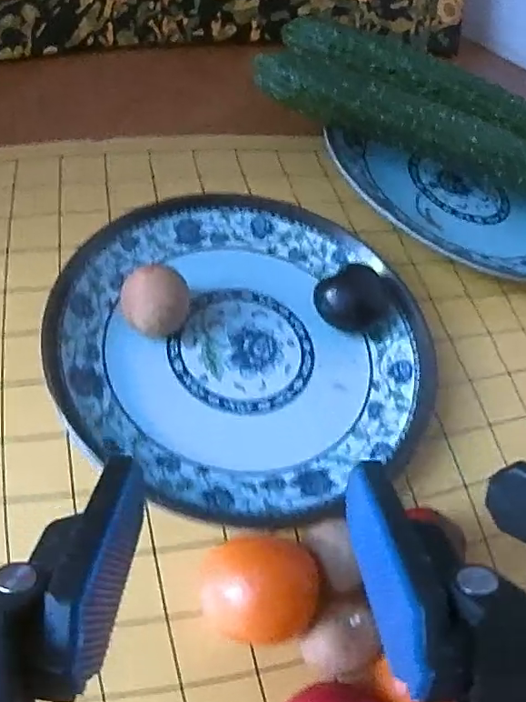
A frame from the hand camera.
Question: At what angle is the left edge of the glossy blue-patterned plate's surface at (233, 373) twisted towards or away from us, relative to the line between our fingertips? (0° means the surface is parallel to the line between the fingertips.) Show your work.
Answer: Normal (right, down, forward): [0.20, -0.55, -0.81]
Line between the fingertips: [1.00, 0.01, 0.05]
Result: Towards by 9°.

